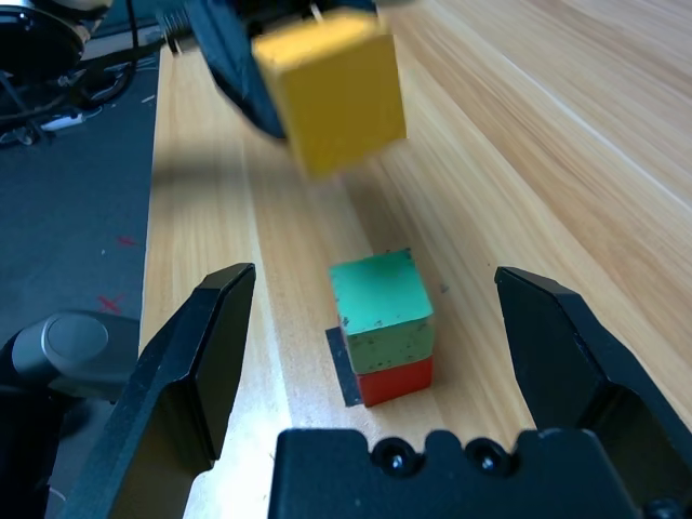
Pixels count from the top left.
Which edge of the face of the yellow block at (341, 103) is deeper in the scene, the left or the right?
right

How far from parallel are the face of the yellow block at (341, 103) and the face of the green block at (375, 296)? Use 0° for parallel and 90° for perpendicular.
81 deg

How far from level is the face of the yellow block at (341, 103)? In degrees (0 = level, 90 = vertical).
79 deg

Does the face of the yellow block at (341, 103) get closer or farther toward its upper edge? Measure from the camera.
closer

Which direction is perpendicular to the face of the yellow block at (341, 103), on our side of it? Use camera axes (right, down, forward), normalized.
[0.35, 0.53, -0.77]

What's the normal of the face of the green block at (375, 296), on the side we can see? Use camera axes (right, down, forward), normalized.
[-0.13, -0.67, -0.73]

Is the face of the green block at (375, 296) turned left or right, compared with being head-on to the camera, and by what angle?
5 deg left

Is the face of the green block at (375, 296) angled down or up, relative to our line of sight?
up

